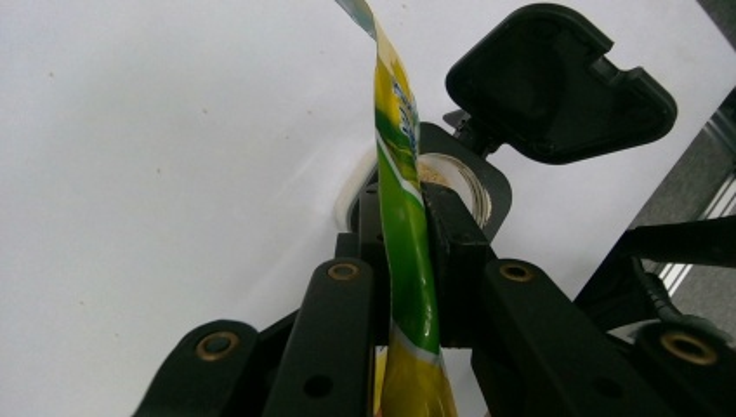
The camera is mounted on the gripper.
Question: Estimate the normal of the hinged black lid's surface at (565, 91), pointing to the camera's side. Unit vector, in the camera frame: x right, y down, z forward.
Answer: (-0.52, 0.82, -0.23)

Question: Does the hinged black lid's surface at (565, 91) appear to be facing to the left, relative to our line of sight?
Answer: Yes.

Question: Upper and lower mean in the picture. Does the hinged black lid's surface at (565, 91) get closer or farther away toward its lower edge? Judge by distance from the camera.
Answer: Farther away.

